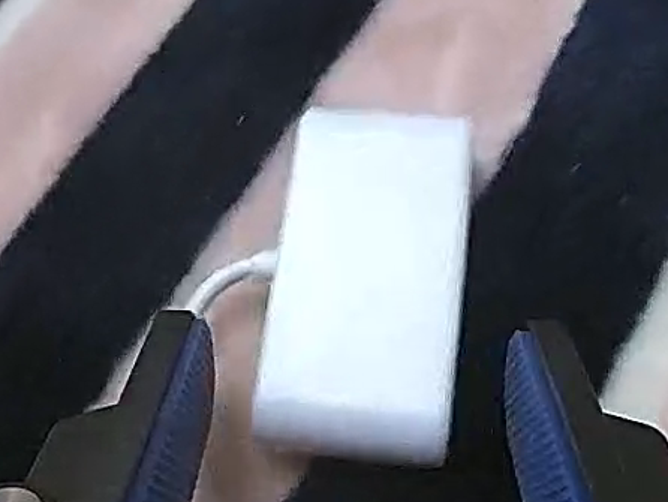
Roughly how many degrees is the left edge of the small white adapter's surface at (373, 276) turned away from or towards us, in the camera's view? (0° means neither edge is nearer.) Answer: Away by 3 degrees
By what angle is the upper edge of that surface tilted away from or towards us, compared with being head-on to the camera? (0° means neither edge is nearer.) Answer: Away by 19 degrees
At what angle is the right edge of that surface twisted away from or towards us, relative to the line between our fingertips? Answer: Towards by 4 degrees
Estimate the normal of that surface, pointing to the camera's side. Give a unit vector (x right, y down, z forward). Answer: [-0.08, -0.34, -0.94]
